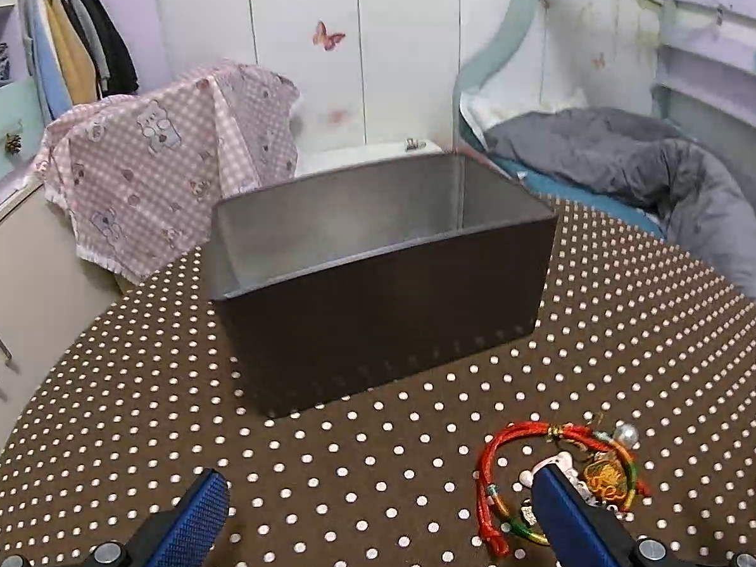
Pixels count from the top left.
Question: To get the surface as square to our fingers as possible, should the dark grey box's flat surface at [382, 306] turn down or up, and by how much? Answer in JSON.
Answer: {"turn": "up", "degrees": 31}

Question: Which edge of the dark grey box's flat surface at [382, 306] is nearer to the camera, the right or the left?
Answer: The left edge.

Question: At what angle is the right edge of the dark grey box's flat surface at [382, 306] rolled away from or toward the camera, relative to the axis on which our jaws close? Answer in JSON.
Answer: {"direction": "away", "degrees": 19}

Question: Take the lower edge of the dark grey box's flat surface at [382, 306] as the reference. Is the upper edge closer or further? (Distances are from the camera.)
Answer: Closer.

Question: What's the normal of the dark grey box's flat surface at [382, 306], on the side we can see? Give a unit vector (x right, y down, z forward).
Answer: x=0.33, y=0.54, z=-0.77

